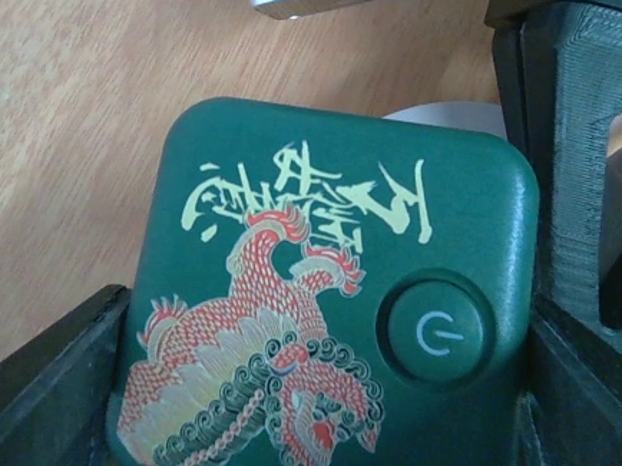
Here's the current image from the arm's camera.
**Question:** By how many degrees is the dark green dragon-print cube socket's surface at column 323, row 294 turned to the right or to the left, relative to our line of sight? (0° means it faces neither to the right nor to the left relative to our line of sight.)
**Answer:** 5° to the left

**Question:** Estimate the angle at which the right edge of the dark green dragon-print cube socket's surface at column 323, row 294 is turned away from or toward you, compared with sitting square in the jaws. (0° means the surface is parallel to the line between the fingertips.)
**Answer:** 5° toward me

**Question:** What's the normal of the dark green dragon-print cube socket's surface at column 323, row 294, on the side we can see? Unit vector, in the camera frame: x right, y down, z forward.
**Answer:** x=-0.10, y=0.00, z=-0.99

